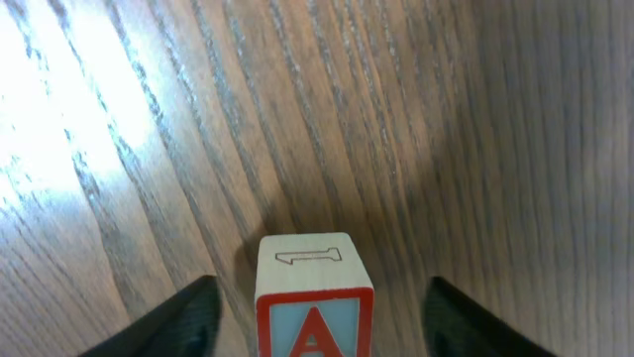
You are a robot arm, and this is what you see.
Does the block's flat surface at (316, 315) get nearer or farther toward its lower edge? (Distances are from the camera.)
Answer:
farther
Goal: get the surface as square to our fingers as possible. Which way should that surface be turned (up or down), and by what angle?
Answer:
turn it 11 degrees down
